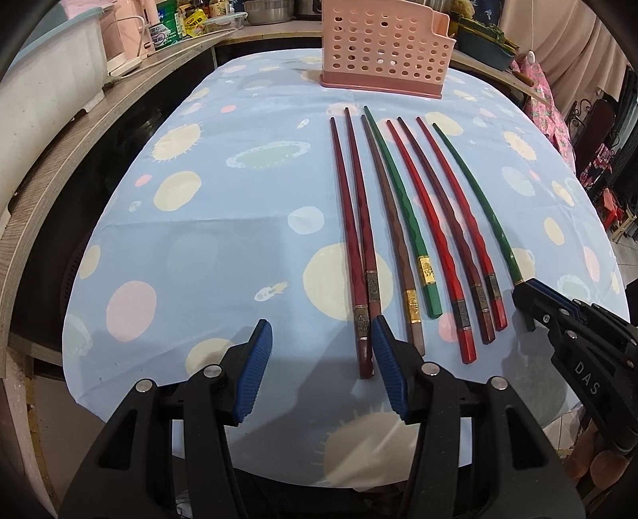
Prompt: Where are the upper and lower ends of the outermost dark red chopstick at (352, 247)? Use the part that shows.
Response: (332, 117) and (366, 378)

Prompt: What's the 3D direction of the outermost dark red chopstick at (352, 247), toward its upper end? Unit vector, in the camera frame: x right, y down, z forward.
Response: (-0.05, -0.88, 0.47)

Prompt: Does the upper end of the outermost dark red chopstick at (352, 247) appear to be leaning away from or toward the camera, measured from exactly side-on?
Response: away

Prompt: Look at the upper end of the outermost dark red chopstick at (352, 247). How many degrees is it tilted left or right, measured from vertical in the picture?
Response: 8° left

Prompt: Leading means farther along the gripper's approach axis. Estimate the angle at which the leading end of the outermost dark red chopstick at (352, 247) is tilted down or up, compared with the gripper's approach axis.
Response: 46° up

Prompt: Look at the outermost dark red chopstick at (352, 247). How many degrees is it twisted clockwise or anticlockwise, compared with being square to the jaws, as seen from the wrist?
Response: 4° anticlockwise

